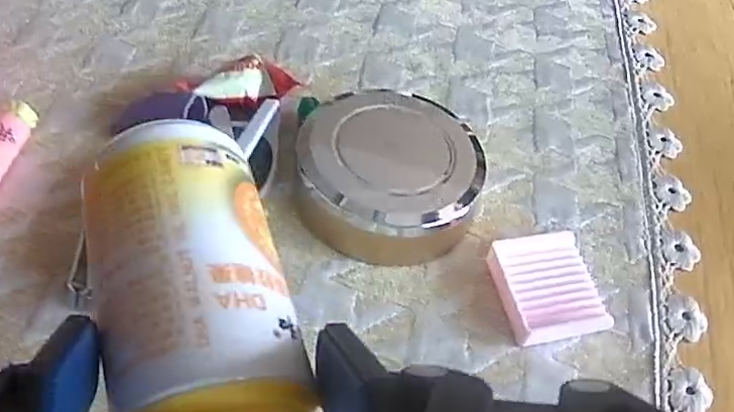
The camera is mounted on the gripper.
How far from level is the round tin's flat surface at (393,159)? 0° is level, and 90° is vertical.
1°
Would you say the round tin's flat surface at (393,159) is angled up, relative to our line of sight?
Yes
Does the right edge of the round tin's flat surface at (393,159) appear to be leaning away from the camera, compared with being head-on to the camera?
Yes
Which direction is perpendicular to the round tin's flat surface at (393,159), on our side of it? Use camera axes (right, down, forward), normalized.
(0.14, -0.63, -0.77)
